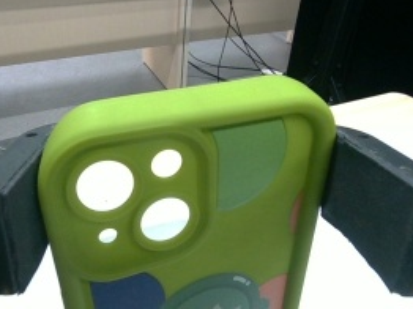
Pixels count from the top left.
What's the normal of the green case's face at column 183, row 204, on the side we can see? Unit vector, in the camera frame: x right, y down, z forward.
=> [0.32, 0.43, -0.85]
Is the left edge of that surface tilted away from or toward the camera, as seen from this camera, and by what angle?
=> 18 deg toward
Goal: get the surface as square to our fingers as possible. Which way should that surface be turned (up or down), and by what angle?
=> Turn it 2 deg up
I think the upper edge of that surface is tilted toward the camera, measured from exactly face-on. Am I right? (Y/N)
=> Y
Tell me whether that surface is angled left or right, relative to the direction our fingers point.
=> Right
